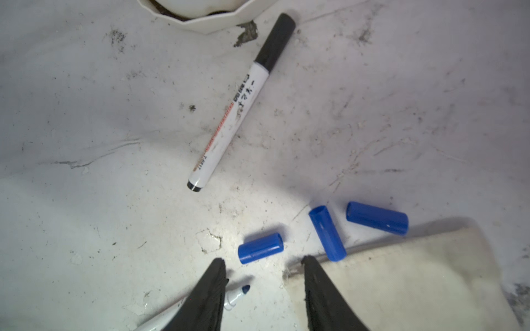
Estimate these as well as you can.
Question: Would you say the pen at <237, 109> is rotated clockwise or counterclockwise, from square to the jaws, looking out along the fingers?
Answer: Clockwise.

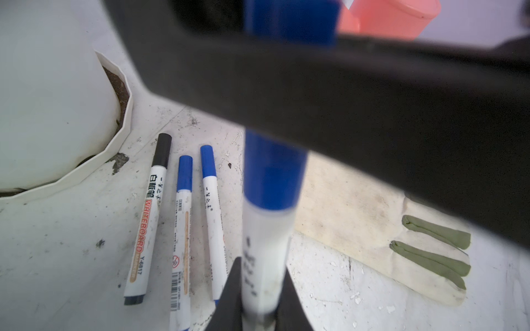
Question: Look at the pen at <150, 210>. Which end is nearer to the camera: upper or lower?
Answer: The lower end.

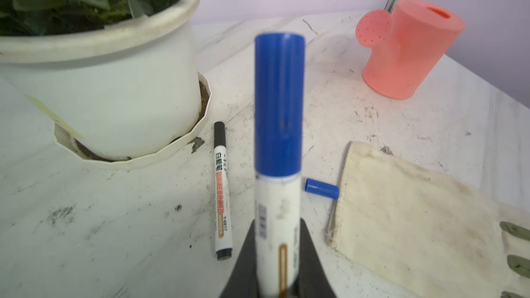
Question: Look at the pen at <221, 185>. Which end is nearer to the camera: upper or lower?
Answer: The lower end.

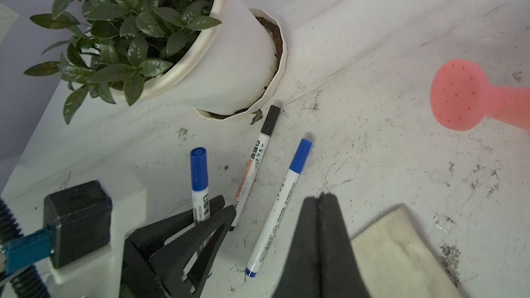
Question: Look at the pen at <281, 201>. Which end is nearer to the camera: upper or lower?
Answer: The upper end.

